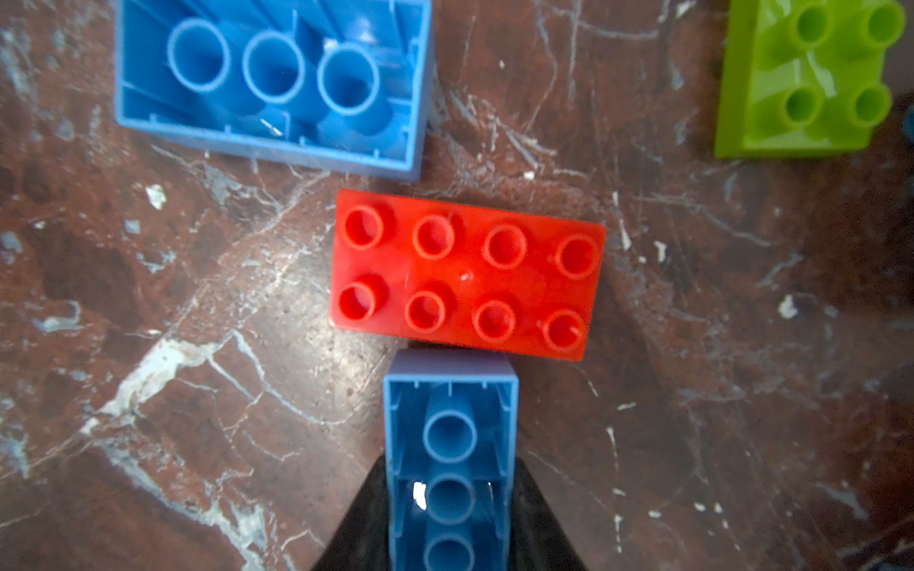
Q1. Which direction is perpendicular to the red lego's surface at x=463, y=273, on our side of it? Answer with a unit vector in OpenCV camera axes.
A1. (0.03, 0.13, -0.99)

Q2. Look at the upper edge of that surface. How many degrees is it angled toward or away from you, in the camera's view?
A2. Toward by 5 degrees

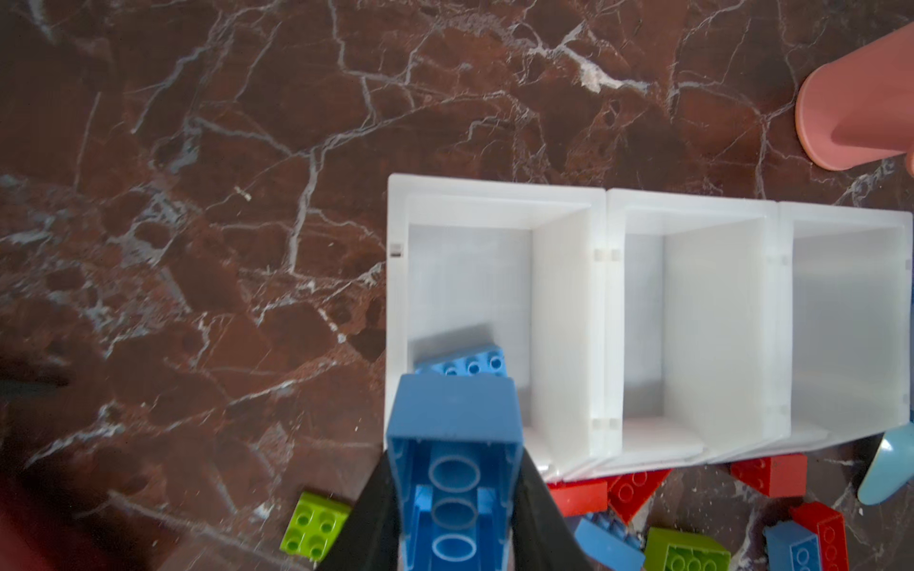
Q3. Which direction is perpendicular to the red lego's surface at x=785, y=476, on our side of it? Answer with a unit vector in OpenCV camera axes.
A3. (0.18, 0.01, -0.98)

